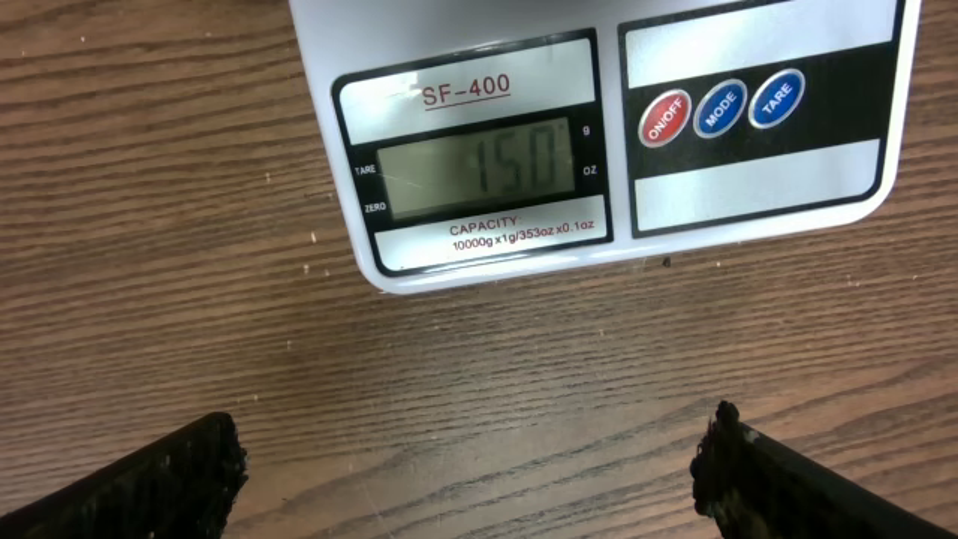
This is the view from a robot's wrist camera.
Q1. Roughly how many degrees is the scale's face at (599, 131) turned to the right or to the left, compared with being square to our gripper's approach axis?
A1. left by 1 degree

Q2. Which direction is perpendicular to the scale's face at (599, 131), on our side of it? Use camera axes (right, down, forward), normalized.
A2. [-0.02, 0.35, -0.94]

